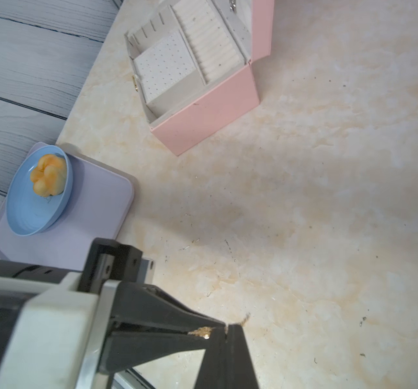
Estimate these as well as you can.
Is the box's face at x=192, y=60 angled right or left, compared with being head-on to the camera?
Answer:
Left.
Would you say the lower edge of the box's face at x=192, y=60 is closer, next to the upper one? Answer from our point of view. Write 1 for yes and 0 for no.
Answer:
1
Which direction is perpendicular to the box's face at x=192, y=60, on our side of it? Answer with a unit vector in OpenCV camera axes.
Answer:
x=-0.41, y=-0.32, z=-0.86
